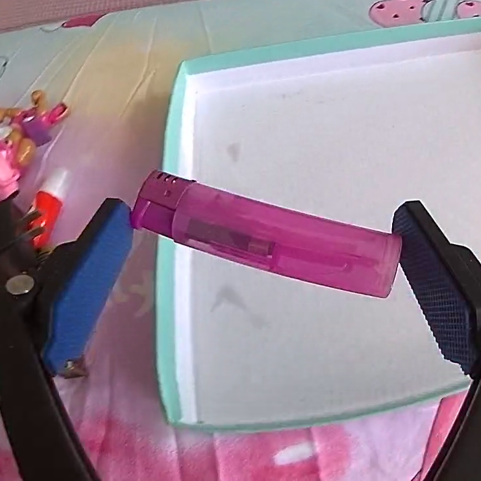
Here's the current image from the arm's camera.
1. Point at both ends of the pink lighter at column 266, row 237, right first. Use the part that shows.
column 396, row 270 and column 138, row 194
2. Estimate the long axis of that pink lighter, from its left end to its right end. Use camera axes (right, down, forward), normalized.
x=0.94, y=0.30, z=-0.18
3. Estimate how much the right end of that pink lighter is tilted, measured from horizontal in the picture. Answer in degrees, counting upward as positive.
-16
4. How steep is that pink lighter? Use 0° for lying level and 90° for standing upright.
7 degrees
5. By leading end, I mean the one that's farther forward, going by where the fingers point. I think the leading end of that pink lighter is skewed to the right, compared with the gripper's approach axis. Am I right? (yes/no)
no
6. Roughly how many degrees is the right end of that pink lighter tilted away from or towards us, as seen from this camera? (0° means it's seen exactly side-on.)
towards us by 8 degrees
